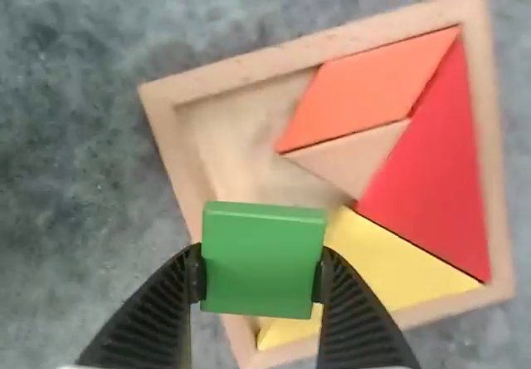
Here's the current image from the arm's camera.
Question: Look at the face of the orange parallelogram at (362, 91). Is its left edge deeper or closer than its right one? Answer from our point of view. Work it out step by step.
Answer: Normal (right, down, forward): [0.08, 0.23, -0.97]
Result: closer

